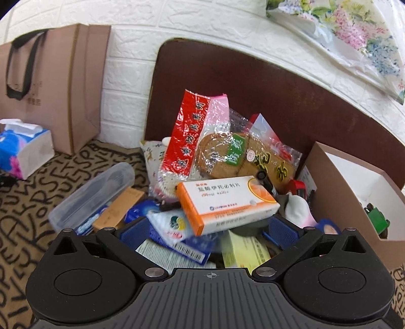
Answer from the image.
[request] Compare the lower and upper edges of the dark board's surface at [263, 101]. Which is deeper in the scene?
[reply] Lower.
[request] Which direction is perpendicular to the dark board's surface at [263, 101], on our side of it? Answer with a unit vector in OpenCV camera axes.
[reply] [-0.09, 0.46, -0.89]
